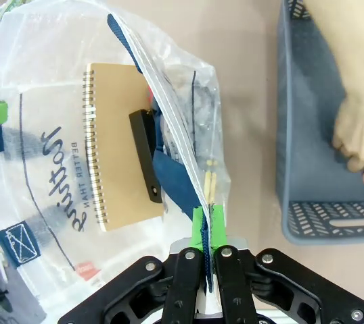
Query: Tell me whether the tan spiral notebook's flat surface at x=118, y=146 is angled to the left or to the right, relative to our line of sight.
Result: Right
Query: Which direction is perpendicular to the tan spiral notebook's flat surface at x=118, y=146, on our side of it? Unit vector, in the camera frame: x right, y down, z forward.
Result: [0.58, 0.04, -0.82]
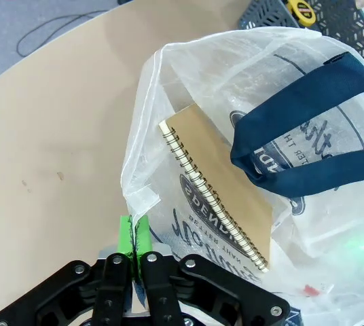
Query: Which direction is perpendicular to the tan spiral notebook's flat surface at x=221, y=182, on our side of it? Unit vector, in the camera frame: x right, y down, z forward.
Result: [0.51, -0.22, -0.83]
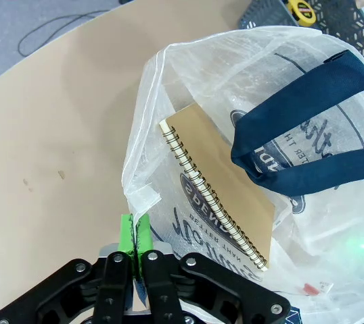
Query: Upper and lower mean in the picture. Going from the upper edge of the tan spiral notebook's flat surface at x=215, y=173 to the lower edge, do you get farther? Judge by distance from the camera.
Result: No
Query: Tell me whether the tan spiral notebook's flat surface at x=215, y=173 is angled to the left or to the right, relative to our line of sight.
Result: Right
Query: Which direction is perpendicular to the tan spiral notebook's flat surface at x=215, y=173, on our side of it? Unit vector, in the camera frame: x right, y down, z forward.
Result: [0.59, -0.27, -0.76]
